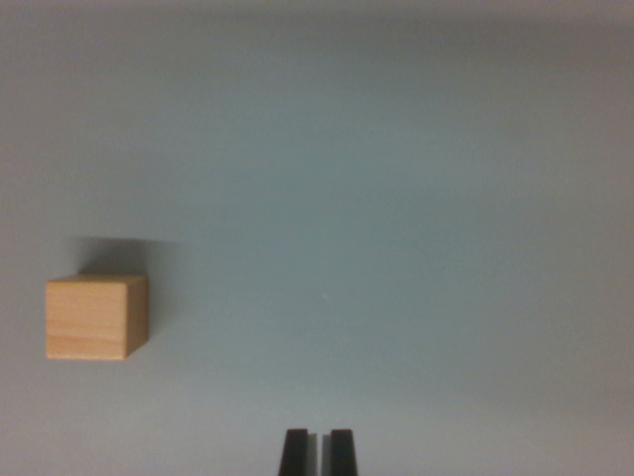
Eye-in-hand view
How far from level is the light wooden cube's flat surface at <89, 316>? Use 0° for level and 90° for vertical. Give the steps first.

Normal (right, down, forward): x=-0.02, y=0.03, z=-1.00
Up: x=0.00, y=0.04, z=-1.00
Result: 1°.

